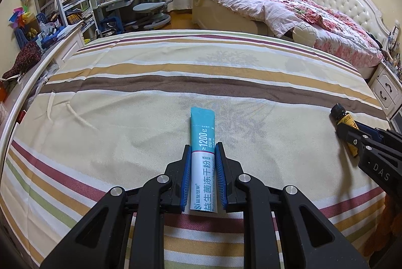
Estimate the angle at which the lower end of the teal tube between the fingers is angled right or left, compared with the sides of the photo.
0°.
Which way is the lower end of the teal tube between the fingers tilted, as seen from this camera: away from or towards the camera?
Towards.
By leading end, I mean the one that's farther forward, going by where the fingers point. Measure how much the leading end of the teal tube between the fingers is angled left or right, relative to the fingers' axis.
0°.
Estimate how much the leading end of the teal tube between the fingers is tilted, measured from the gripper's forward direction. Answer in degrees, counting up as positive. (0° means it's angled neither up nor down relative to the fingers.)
32
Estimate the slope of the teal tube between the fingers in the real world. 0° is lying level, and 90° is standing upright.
5°.
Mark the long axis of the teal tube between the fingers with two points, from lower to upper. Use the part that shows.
[203, 212] and [202, 107]
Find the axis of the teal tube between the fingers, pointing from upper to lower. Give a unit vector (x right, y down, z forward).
x=0.00, y=0.83, z=-0.56
